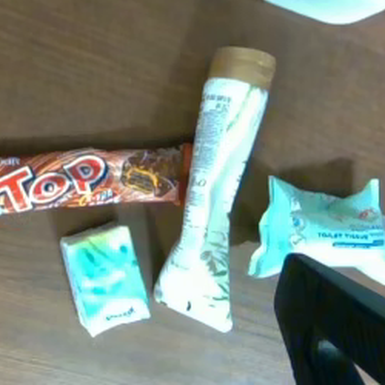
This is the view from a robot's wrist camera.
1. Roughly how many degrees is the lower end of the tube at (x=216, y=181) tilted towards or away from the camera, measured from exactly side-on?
2° away from the camera
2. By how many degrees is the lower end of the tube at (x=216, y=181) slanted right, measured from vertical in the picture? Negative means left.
-13
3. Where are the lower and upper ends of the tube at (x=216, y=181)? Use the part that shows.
(x=183, y=318) and (x=247, y=48)
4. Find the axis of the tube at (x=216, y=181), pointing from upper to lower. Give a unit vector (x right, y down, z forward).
[-0.24, 0.97, 0.06]
